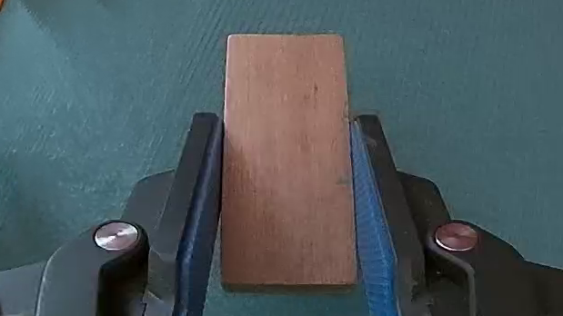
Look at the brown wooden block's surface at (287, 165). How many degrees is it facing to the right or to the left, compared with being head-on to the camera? left by 3 degrees
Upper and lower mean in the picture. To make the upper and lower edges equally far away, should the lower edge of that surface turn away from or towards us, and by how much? turn it away from us by 18 degrees
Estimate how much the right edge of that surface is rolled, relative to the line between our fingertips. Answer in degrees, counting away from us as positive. -3
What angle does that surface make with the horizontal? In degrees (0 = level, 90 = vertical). 8 degrees
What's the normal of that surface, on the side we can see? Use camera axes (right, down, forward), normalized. (-0.06, -0.32, -0.95)
